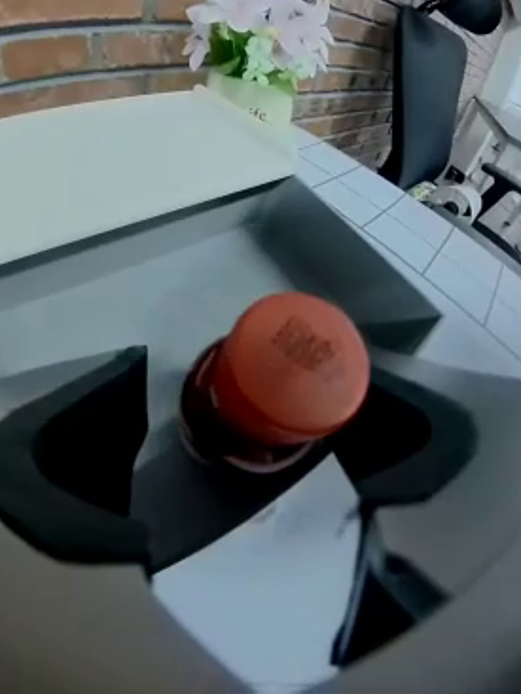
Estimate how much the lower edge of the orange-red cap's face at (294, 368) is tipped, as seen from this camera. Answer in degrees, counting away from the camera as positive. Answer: -16
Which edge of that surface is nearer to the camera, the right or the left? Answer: the left edge
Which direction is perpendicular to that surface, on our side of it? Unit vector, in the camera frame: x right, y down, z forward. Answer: x=0.19, y=-0.32, z=-0.93
